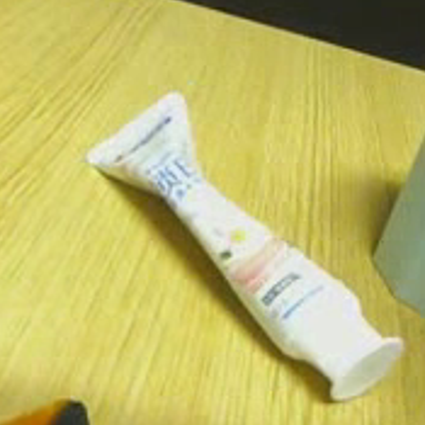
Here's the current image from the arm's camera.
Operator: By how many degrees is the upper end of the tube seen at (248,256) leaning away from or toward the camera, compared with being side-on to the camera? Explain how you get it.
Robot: Ends: upper (125,122); lower (375,386)
Axis, lower to upper (right, down, forward): (-0.52, -0.63, 0.57)
Result: 33 degrees away
